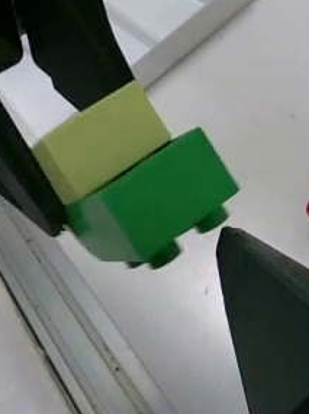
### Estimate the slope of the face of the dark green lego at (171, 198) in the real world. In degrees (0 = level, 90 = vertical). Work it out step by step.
Normal (right, down, forward): (0.27, -0.13, -0.95)
Up: (-0.38, -0.50, -0.78)
Result: 45°

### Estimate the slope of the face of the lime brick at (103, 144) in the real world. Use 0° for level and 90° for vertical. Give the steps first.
Normal (right, down, forward): (0.33, -0.06, -0.94)
Up: (-0.38, -0.50, -0.78)
Result: 50°

